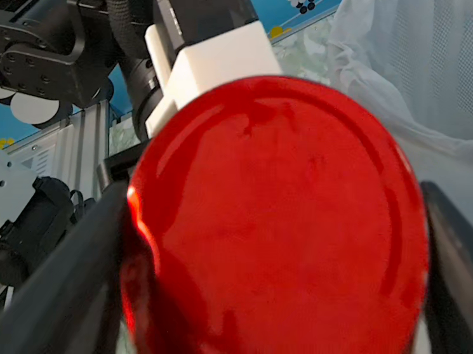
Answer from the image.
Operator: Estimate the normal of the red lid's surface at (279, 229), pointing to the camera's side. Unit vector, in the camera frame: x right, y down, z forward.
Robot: [-0.11, -0.14, -0.98]
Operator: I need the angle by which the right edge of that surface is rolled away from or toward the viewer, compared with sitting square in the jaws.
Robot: Toward the viewer by 3°
